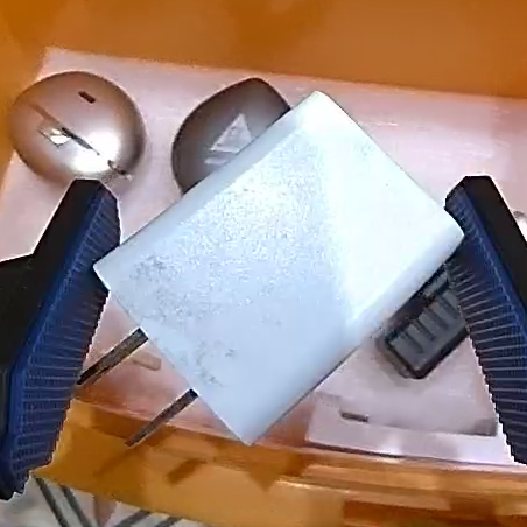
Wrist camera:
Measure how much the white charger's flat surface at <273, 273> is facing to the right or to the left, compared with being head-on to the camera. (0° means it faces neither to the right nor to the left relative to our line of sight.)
0°
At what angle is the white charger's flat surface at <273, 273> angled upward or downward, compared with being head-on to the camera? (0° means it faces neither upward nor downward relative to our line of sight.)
8° up
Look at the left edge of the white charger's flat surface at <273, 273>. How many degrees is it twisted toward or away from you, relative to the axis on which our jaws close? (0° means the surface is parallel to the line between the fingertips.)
0°
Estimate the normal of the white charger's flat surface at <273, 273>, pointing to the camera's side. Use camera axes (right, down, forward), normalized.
[-0.01, -0.15, -0.99]
